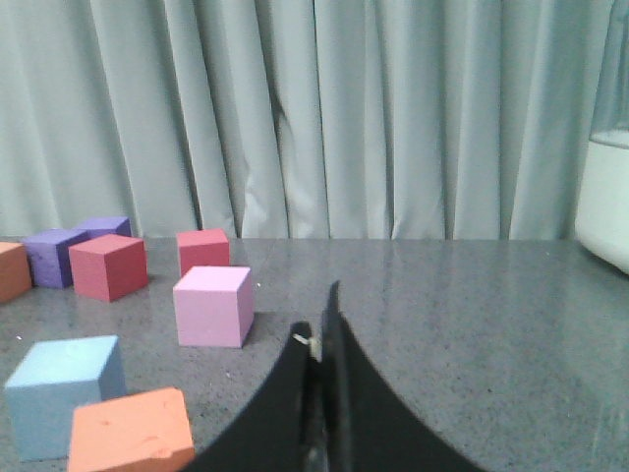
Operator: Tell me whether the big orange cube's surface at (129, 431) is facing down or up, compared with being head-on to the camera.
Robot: up
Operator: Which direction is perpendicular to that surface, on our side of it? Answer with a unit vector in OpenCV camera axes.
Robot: (0.00, -0.96, -0.29)
